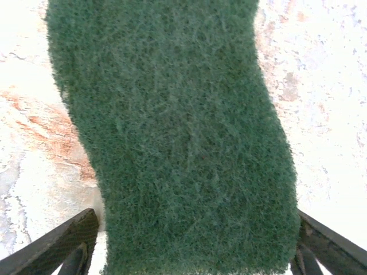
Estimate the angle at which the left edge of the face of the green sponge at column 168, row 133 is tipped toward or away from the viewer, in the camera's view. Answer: away from the viewer by 3°
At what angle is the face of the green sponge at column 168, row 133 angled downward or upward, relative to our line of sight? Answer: downward by 4°
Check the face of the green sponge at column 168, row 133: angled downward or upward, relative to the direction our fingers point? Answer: upward
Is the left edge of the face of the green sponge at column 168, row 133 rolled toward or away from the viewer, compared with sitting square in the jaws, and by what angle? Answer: toward the viewer by 2°
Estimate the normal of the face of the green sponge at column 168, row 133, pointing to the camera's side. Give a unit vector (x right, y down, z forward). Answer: [0.00, 0.09, -1.00]
